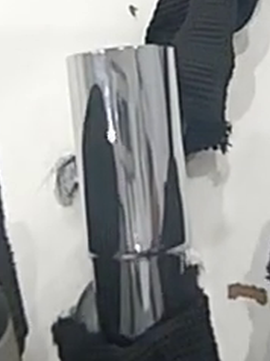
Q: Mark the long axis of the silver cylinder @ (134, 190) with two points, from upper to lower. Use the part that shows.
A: (120, 47) and (149, 335)
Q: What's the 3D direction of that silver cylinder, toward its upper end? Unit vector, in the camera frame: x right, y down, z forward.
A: x=-0.10, y=-0.99, z=0.12
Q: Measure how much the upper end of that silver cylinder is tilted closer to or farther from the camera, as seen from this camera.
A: 6° farther from the camera
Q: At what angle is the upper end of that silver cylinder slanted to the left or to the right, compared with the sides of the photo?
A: 6° to the left
